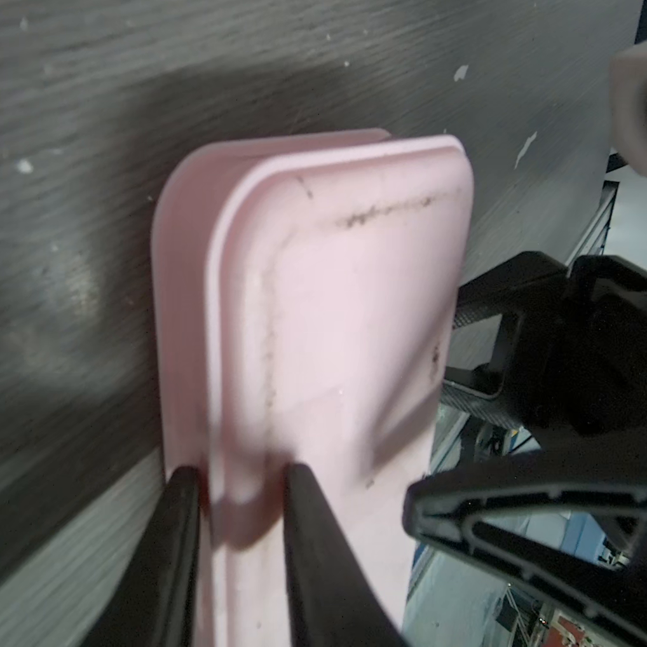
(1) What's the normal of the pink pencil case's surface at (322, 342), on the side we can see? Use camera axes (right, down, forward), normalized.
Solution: x=0.75, y=0.33, z=-0.58
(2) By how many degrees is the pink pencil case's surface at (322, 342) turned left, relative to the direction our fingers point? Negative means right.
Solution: -37
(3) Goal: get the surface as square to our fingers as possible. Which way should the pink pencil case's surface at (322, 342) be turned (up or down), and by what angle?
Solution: Turn it 10 degrees down
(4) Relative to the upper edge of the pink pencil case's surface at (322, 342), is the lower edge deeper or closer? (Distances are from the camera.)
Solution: Deeper
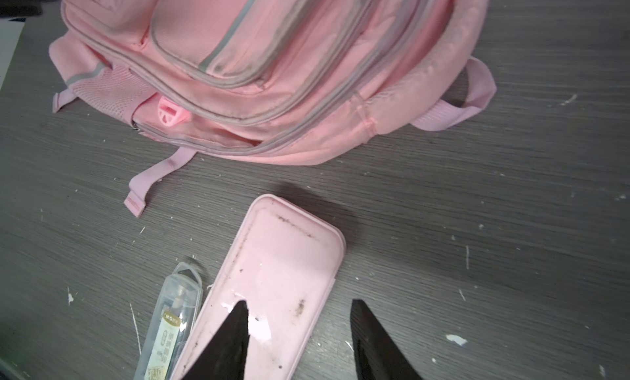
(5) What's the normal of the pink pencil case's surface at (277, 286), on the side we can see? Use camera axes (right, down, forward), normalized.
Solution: x=-0.21, y=-0.13, z=-0.97
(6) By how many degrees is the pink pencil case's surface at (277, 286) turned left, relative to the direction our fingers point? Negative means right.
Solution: 19
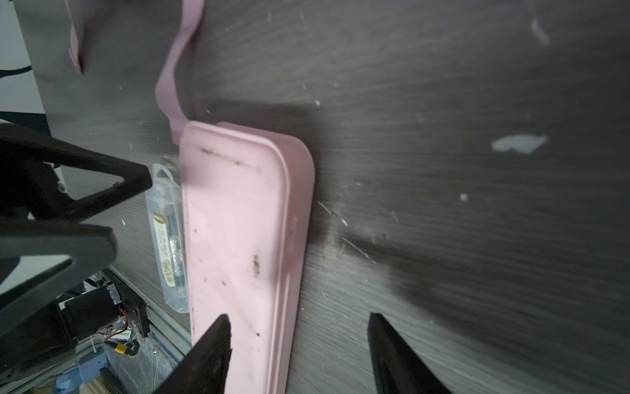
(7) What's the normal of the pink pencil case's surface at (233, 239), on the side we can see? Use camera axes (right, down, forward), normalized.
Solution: x=-0.51, y=0.21, z=-0.83
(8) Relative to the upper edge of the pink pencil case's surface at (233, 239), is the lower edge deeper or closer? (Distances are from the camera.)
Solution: Deeper
